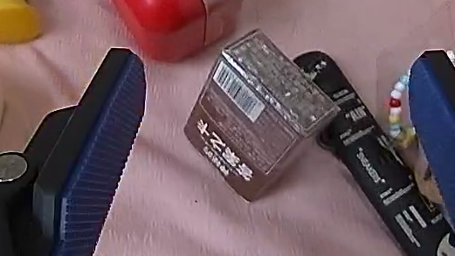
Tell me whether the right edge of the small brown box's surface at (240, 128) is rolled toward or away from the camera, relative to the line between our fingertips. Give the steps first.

Normal (right, down, forward): (-0.69, 0.46, -0.56)
Line between the fingertips: (1.00, 0.02, -0.06)
Result: toward

